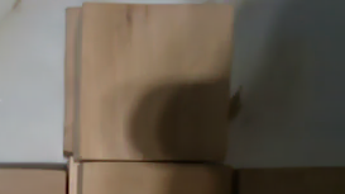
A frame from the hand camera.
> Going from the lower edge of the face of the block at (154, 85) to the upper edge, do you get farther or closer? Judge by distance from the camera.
farther
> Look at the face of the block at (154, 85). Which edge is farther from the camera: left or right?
the right edge
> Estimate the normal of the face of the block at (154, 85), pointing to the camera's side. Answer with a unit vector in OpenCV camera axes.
[0.21, -0.14, -0.97]
